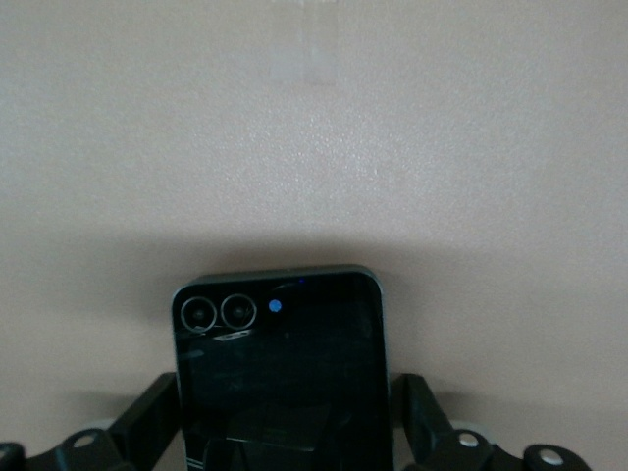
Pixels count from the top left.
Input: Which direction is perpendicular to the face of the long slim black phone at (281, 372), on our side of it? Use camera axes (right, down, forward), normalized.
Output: [-0.01, 0.03, -1.00]
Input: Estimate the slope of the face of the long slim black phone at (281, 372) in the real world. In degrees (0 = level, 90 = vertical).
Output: 2°.
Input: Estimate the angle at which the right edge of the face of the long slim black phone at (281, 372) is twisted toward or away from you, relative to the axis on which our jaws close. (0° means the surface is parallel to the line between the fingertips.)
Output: 0°.
